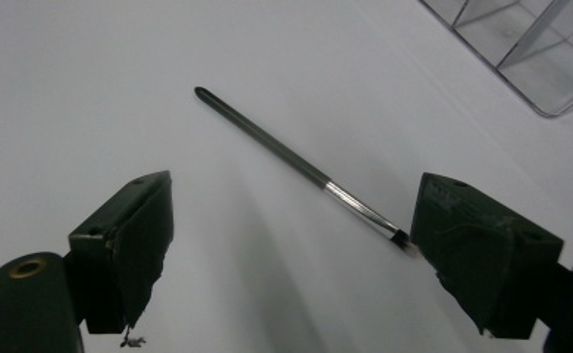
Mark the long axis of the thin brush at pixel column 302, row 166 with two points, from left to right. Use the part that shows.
column 196, row 88 and column 415, row 249
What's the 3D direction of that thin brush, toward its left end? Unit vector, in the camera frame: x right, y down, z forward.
(-0.77, -0.59, 0.24)
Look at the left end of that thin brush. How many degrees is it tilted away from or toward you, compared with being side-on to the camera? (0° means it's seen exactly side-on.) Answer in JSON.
{"direction": "away", "degrees": 15}
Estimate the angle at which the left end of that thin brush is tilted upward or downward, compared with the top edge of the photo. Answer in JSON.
{"direction": "up", "degrees": 36}
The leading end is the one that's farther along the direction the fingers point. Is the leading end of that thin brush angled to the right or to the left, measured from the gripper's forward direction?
left
